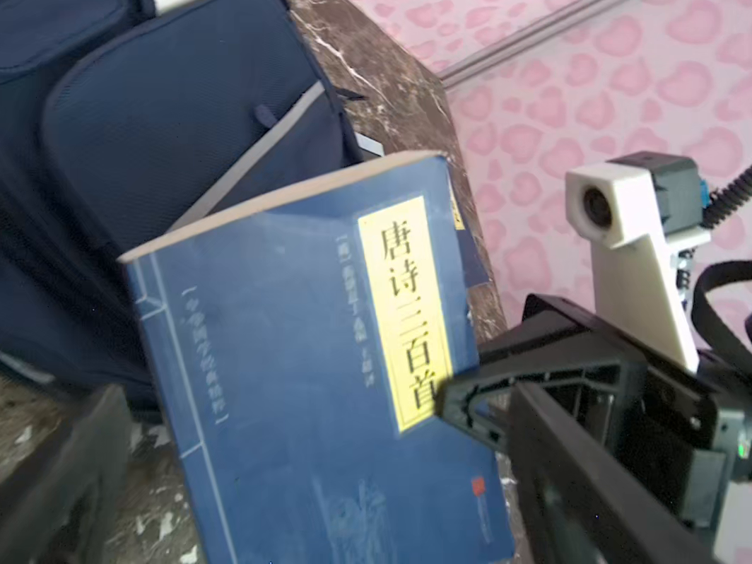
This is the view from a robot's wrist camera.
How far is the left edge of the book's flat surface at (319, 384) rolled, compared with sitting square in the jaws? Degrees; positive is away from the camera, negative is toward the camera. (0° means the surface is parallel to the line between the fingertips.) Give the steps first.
Normal (right, down, forward): (0.40, 0.31, -0.86)
Line between the fingertips: (0.99, -0.02, 0.14)
Result: -16
